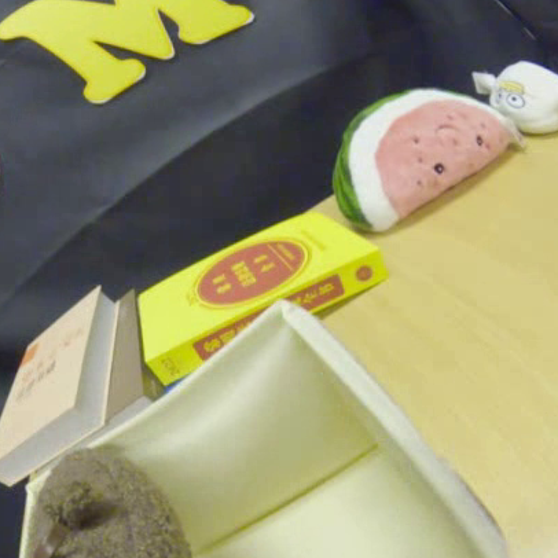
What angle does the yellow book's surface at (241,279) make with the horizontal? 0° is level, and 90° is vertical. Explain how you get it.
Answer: Normal (right, down, forward): [-0.34, -0.79, -0.51]
Up: [-0.51, -0.72, -0.47]
Result: 11 degrees.
